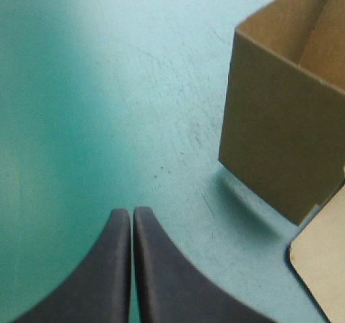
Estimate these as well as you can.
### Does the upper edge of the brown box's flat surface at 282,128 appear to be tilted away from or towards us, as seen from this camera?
towards

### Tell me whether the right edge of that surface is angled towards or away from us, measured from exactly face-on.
towards

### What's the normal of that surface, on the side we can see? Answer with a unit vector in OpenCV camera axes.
(-0.75, 0.59, -0.29)

